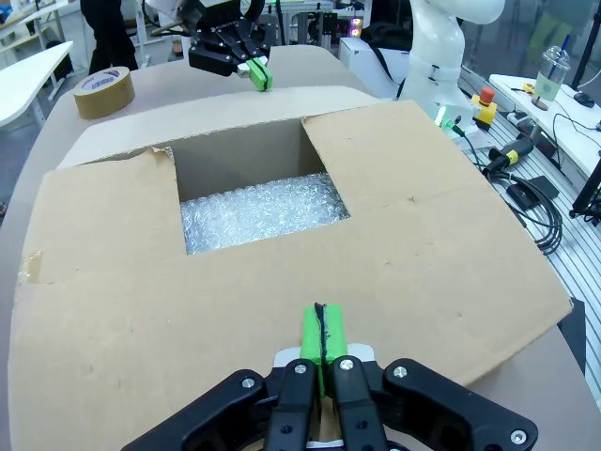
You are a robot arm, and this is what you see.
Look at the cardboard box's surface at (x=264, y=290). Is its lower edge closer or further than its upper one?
Closer.
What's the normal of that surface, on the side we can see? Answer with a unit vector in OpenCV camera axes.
[0.02, -0.68, -0.73]
